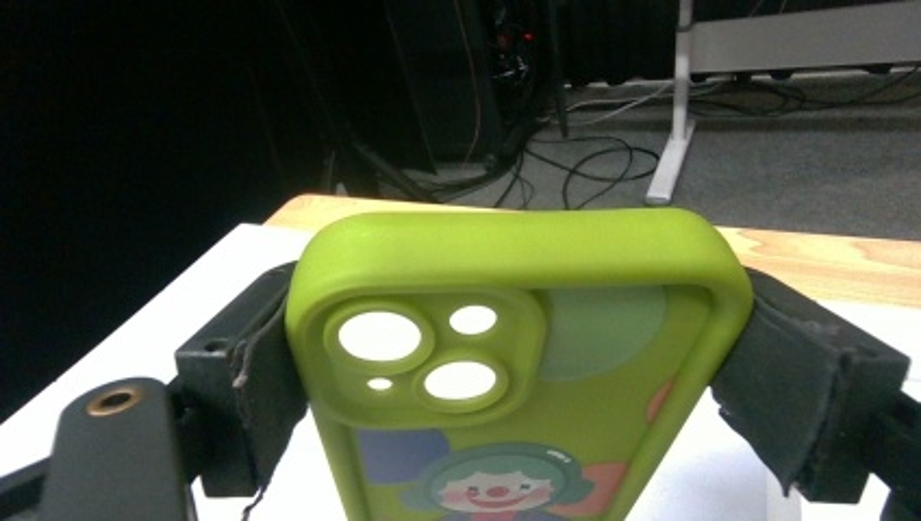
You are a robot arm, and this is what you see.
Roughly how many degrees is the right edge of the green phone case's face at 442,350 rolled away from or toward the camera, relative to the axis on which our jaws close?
4° away from the camera.

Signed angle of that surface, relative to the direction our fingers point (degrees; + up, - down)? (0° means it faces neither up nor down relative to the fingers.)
-19

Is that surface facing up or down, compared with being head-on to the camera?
Down.

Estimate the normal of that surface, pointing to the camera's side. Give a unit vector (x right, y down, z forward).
[0.07, 0.61, -0.79]

